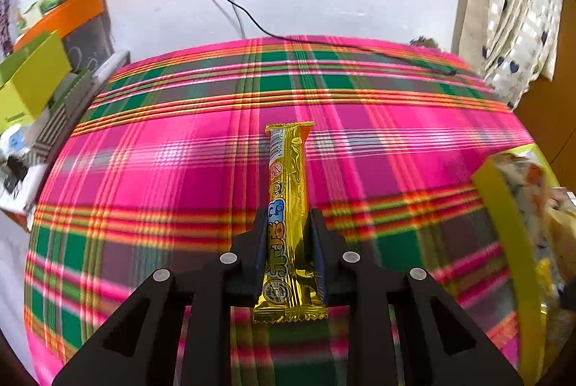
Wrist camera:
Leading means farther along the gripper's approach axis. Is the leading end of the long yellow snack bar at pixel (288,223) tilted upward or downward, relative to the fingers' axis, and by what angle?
41° upward
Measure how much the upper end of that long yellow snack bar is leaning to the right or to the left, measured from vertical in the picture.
1° to the left
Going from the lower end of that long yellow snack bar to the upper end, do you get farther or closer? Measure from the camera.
Farther
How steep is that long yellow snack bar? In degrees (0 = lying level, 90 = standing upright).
5°
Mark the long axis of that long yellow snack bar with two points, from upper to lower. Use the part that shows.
(286,122) and (289,322)
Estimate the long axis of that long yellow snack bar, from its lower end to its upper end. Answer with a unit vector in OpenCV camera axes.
[-0.02, -0.91, 0.42]
